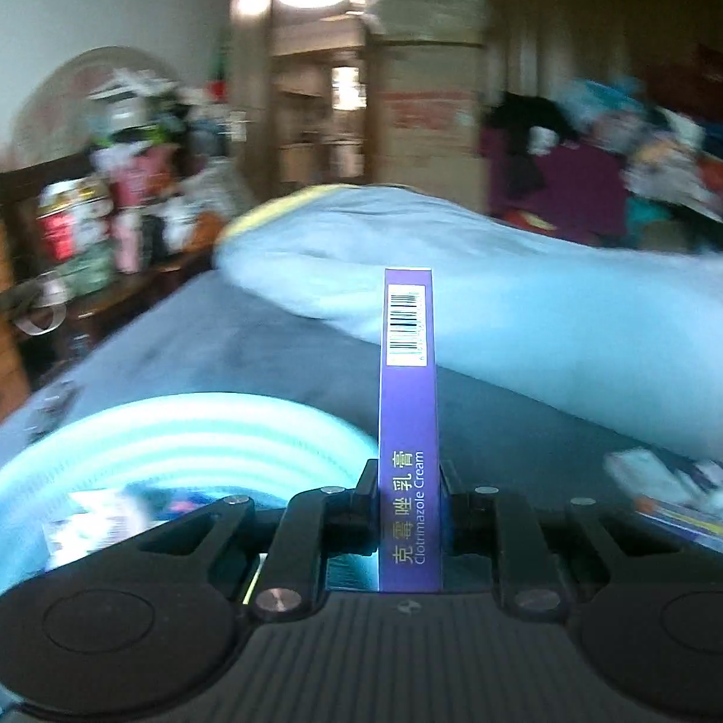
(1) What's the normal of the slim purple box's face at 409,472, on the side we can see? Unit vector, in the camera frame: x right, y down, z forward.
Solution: [-0.08, -0.51, -0.86]
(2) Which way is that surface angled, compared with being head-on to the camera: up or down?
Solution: up
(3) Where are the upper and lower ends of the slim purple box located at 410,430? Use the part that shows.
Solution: 411,268 and 409,592
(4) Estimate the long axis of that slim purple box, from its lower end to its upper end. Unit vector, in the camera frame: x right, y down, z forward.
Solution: [0.06, -0.87, 0.49]
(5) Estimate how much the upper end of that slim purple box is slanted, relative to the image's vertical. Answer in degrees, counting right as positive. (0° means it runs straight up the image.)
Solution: 0
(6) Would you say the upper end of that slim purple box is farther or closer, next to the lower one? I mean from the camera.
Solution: farther
